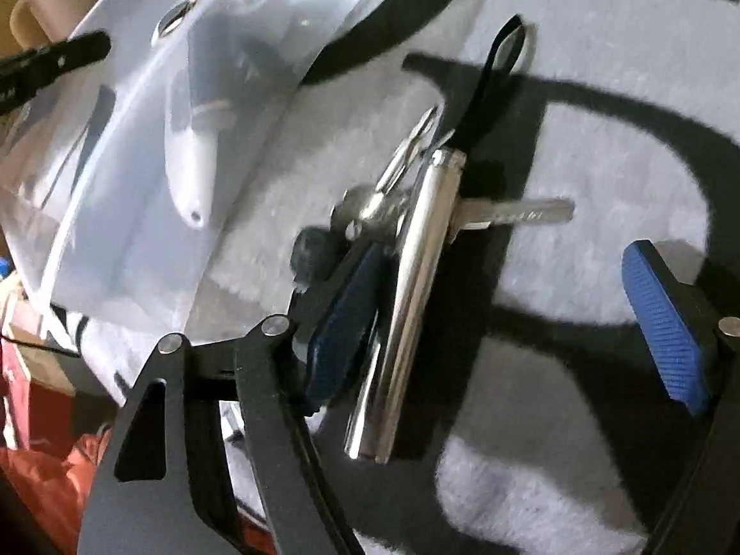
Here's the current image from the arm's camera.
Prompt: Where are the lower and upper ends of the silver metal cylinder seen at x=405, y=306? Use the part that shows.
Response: x=367, y=462 and x=451, y=148

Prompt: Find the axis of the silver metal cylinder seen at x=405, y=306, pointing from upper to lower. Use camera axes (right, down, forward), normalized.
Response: (-0.31, 0.94, -0.13)

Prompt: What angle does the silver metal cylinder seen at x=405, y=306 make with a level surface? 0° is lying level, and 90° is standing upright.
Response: 1 degree.

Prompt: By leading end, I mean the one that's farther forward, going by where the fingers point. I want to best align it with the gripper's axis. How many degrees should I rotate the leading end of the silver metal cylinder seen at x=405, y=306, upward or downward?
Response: Turn it 44 degrees downward.

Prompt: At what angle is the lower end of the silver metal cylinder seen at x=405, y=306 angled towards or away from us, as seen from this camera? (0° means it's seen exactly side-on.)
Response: 6 degrees towards us.

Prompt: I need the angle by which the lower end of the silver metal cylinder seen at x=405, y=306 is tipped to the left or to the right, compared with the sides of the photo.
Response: 15 degrees to the left.

